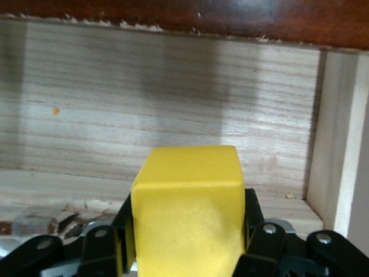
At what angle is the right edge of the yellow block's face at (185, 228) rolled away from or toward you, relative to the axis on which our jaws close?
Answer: Away by 1 degree.
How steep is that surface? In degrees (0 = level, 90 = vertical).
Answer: 5 degrees.
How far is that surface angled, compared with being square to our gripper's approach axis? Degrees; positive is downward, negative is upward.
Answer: 0
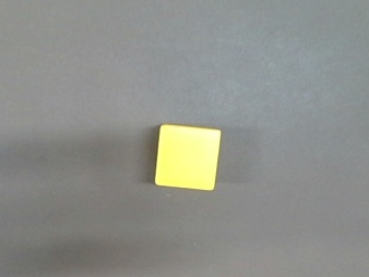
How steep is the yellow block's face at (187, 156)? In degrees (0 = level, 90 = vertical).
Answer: 1 degree.
